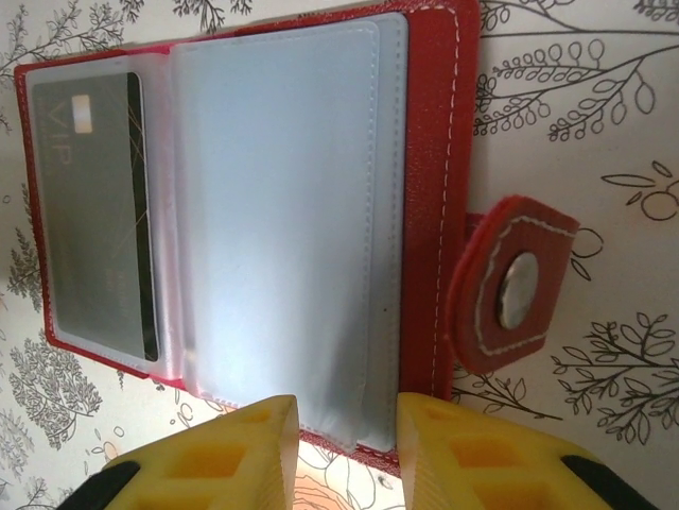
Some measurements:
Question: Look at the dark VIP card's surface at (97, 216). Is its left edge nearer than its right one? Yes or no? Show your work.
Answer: Normal (right, down, forward): (-0.50, 0.17, -0.85)
Result: no

